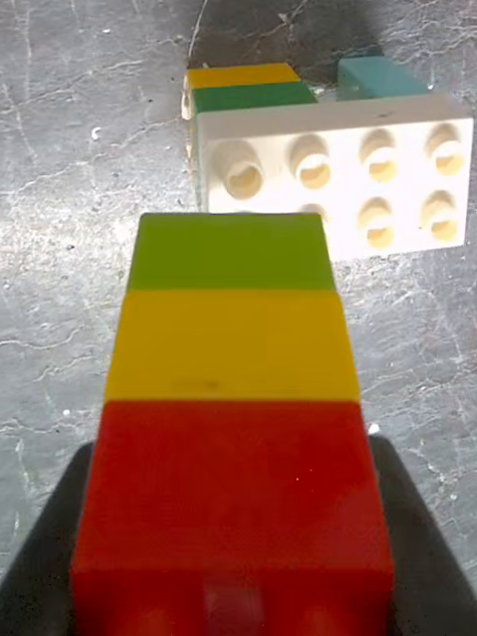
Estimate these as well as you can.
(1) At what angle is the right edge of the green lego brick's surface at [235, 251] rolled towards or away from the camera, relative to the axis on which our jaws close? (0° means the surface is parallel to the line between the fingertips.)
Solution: away from the camera by 2 degrees
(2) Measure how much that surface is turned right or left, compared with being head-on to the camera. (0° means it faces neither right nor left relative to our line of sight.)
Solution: right by 3 degrees
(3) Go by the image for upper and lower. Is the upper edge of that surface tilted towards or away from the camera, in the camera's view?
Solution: away from the camera
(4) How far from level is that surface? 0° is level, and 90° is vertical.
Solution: 79 degrees
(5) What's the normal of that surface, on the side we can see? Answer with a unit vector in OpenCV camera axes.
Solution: (0.03, -0.70, -0.71)
